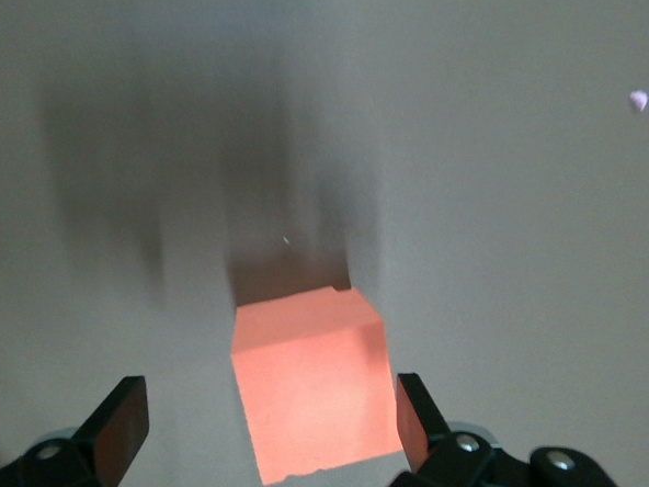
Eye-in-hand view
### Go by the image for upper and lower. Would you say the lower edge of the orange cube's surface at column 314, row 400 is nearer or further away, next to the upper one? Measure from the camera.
Further away

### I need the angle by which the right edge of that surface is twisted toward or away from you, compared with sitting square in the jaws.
Away by 3 degrees

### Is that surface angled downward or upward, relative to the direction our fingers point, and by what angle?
Down by 1 degree

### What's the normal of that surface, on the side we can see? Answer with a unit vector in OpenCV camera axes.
(0.12, 0.17, -0.98)

